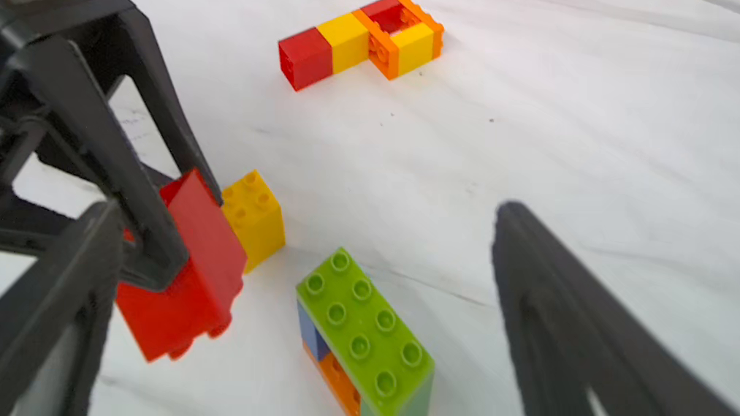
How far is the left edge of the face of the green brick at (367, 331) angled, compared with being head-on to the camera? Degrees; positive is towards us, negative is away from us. 4
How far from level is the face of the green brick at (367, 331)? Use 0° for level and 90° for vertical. 4°
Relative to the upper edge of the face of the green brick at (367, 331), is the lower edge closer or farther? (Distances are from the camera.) closer
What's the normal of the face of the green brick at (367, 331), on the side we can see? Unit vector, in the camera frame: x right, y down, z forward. x=0.06, y=-0.59, z=-0.81
